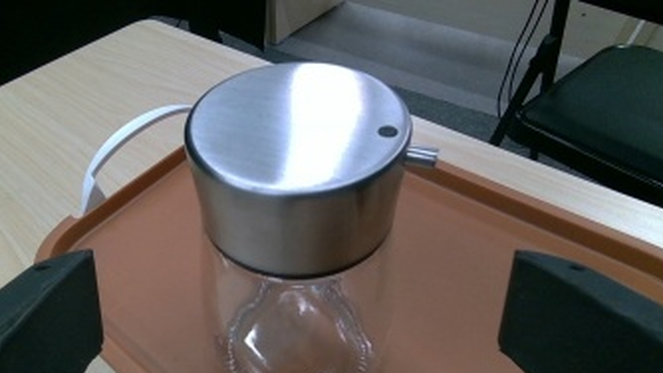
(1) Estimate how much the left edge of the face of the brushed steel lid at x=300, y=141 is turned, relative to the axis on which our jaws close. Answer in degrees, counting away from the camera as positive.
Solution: 4
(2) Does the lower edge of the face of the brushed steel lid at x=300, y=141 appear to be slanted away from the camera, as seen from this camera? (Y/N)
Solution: N
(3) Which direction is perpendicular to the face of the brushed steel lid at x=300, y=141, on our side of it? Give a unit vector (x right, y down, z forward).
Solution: [0.05, -0.74, -0.68]
